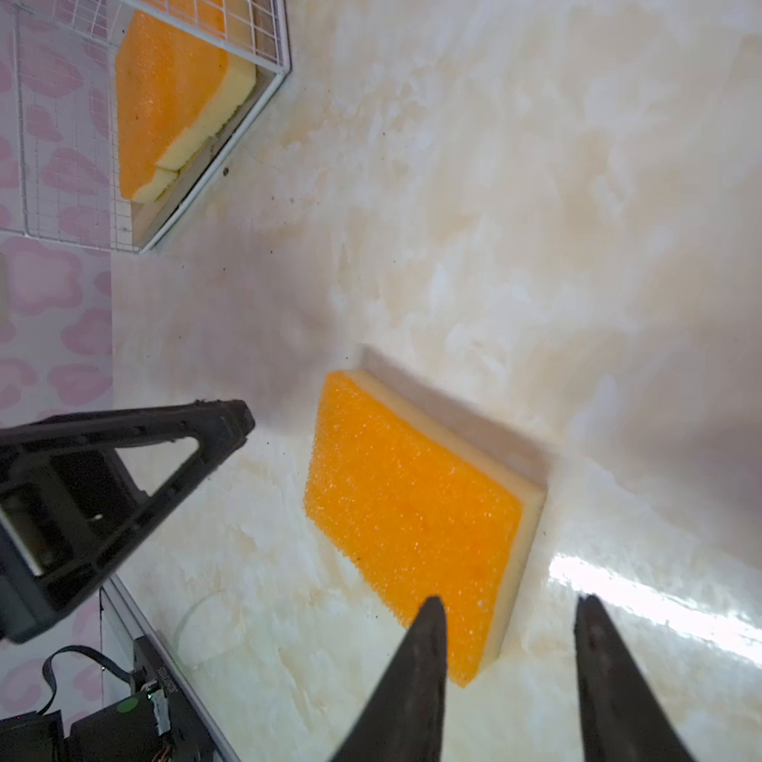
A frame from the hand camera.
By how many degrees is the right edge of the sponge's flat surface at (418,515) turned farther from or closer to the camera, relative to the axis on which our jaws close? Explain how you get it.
Normal (right, down, forward): [-0.82, 0.05, -0.58]
Line between the fingertips: [0.96, 0.00, -0.27]
Result: 39 degrees closer

